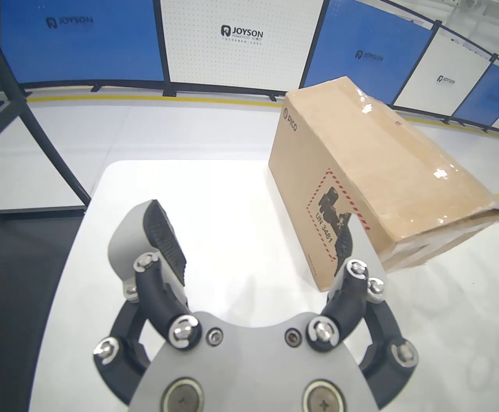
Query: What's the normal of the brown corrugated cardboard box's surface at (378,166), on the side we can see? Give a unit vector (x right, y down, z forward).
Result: x=-0.11, y=-0.54, z=-0.83
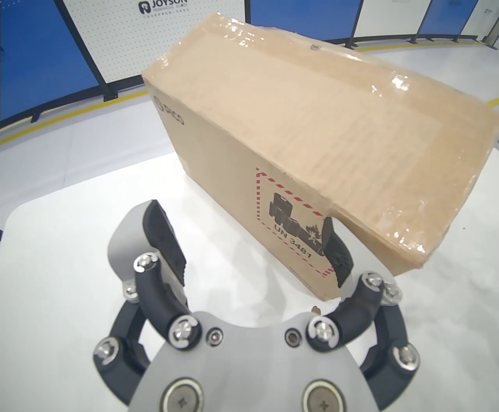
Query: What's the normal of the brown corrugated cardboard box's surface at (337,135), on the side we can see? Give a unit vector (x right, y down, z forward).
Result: x=-0.21, y=-0.35, z=-0.91
